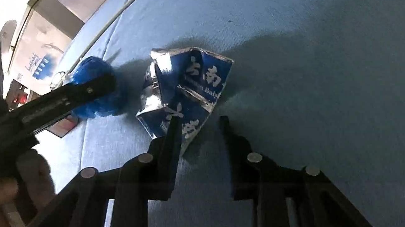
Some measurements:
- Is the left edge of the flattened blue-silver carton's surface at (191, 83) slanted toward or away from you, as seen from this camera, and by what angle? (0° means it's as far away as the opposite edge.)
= Away by 7 deg.
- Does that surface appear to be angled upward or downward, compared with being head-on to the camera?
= Down.
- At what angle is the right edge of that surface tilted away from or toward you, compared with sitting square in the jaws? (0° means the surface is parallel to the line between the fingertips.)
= Toward by 5 deg.
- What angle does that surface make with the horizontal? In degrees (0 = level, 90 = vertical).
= 52 deg.
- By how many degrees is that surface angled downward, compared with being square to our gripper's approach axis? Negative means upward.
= -3
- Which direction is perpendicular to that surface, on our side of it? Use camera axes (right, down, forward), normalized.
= [-0.06, 0.41, -0.91]
